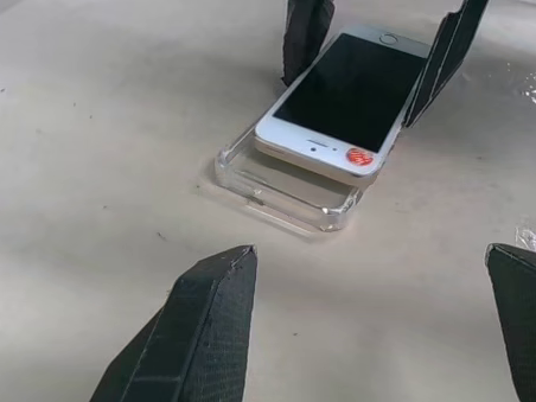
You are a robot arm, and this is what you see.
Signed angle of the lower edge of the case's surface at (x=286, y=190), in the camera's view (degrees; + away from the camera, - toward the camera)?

-46

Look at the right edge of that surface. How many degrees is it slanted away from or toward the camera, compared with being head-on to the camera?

6 deg away

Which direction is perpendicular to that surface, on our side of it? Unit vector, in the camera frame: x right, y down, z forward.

(0.04, -0.70, -0.71)

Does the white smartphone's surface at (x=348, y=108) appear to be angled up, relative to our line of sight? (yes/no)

yes

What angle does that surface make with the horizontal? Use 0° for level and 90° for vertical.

2 deg

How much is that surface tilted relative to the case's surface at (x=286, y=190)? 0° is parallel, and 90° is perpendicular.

2 deg

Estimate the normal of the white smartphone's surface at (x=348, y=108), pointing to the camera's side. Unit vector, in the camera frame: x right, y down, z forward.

(0.02, -0.69, -0.73)

